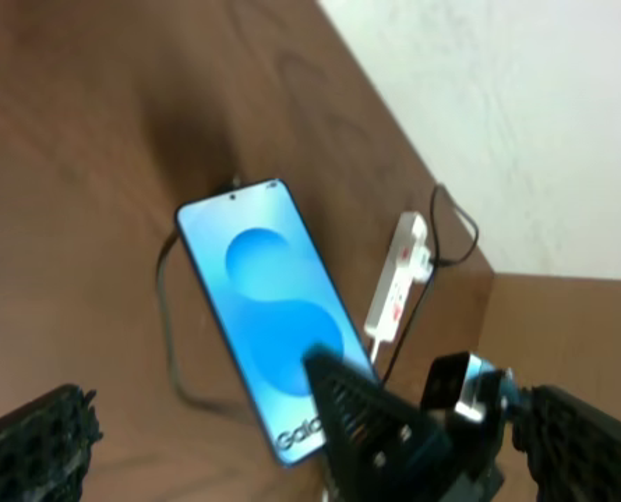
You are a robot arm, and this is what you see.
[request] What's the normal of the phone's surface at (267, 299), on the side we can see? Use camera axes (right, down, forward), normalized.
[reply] (0.31, -0.29, -0.90)
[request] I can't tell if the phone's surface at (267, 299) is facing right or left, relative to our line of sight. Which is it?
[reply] right
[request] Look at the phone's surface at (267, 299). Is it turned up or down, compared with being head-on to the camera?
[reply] up
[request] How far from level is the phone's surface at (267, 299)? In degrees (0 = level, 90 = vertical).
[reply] 37 deg
